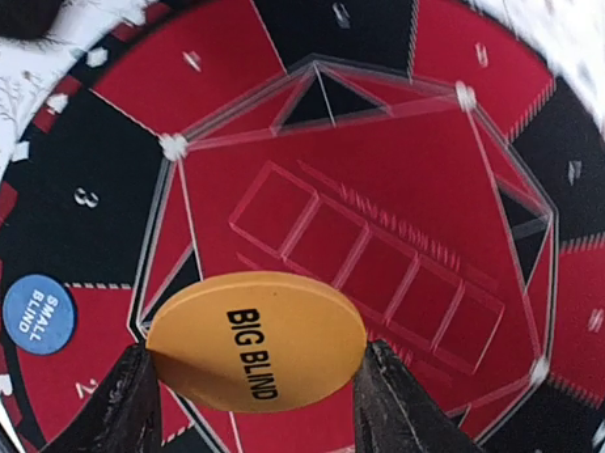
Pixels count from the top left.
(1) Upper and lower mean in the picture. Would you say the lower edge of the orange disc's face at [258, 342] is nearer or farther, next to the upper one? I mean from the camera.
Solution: farther
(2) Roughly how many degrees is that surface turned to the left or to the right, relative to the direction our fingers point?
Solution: 0°
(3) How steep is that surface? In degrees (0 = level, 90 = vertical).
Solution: 44°
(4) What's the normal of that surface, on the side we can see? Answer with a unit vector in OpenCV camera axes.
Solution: (0.10, 0.56, -0.82)
